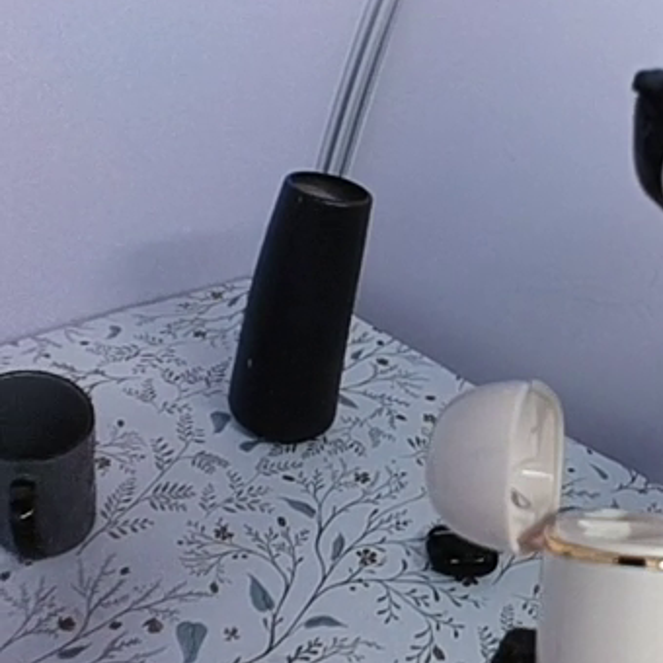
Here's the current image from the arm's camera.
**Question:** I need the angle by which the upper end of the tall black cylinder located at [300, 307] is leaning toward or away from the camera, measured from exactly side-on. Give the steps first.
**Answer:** Ends: upper [334, 176]; lower [274, 441]
Axis, lower to upper (right, down, forward): [0.22, -0.88, -0.43]
Result: 25 deg toward

